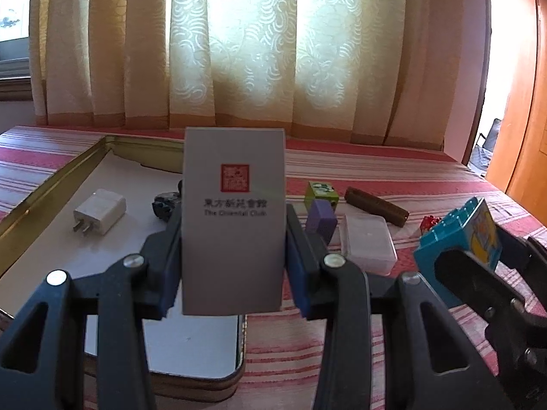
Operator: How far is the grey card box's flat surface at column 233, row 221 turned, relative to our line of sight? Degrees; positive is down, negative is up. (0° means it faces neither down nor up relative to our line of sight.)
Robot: 6
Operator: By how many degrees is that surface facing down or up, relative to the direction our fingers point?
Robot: Up by 27 degrees
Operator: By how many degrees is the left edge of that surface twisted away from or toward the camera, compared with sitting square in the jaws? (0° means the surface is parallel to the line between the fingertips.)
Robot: Toward by 2 degrees
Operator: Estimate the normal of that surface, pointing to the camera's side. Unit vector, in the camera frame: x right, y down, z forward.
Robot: x=0.20, y=0.03, z=-0.98
